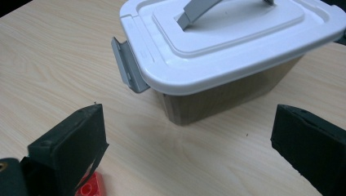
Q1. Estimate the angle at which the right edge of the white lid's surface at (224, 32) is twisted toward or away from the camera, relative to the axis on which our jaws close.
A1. Toward by 4°.

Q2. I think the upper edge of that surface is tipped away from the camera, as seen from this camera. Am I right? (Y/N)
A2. Y

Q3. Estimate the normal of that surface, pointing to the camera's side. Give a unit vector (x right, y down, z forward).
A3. (-0.05, -0.53, -0.85)

